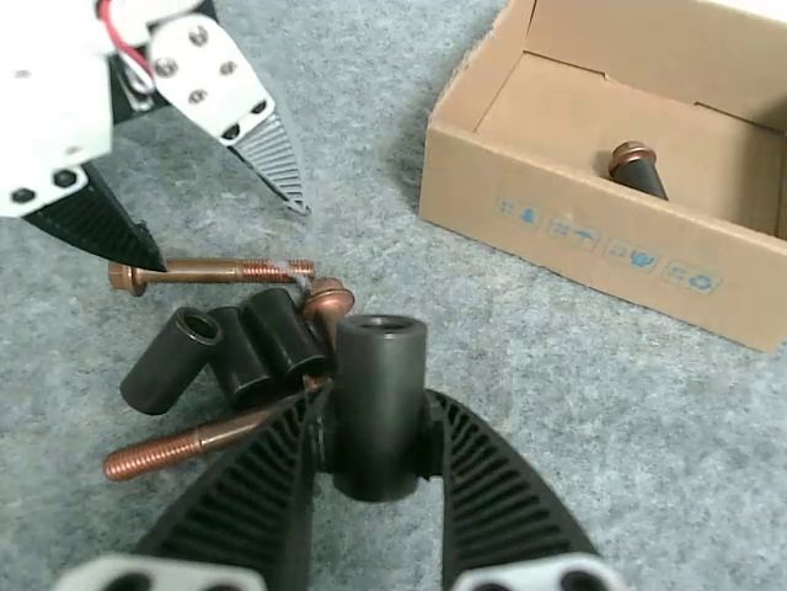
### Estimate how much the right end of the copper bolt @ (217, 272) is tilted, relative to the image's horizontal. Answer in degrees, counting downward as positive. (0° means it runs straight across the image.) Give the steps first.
Ends: right (314, 269); left (108, 276)
Result: -2

